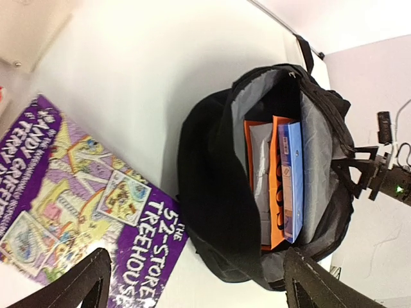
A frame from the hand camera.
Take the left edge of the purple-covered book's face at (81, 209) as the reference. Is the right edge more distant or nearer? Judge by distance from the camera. more distant
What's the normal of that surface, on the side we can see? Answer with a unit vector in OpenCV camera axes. [0.65, -0.09, -0.76]
